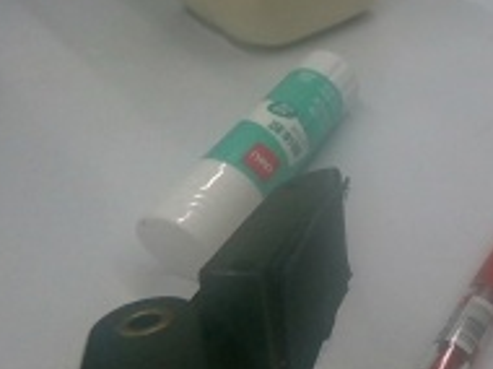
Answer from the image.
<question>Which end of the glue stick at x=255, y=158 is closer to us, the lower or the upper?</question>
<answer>Lower.</answer>
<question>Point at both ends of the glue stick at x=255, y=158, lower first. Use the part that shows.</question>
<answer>x=155, y=259 and x=348, y=65</answer>
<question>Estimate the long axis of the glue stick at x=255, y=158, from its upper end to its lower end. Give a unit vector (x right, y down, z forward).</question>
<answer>(-0.55, 0.61, -0.57)</answer>
